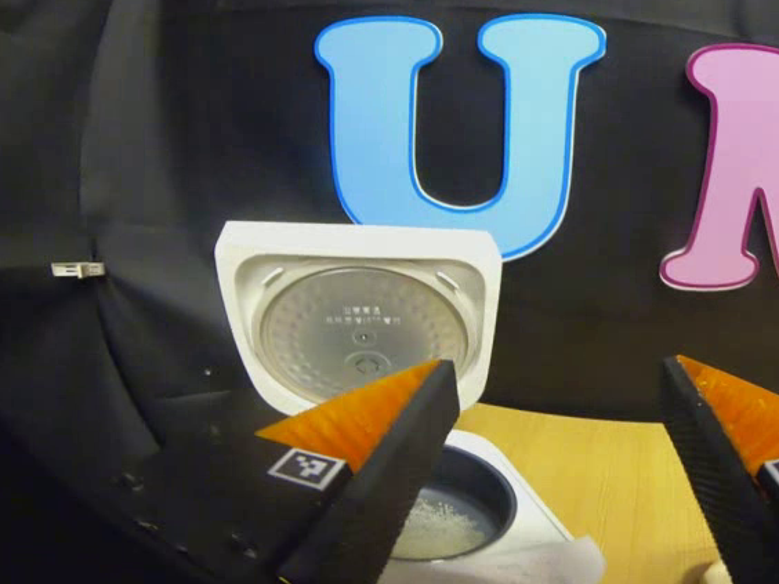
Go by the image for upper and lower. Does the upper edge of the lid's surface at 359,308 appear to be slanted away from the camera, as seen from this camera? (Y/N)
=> N
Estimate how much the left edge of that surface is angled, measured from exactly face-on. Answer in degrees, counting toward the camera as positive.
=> 4
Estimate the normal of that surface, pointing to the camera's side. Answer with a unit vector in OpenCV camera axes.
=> x=0.11, y=0.57, z=-0.82
